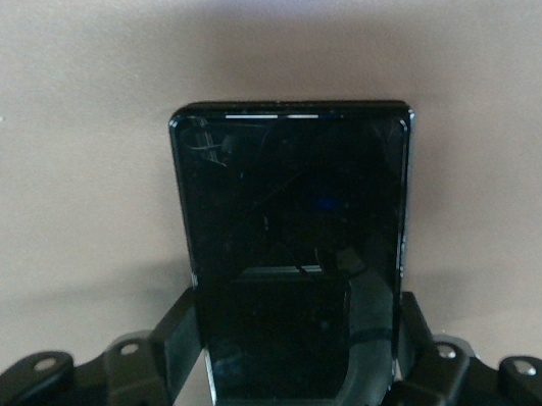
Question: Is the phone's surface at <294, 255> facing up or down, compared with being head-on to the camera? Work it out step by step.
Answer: Normal (right, down, forward): [-0.15, 0.39, -0.91]
Result: Down.

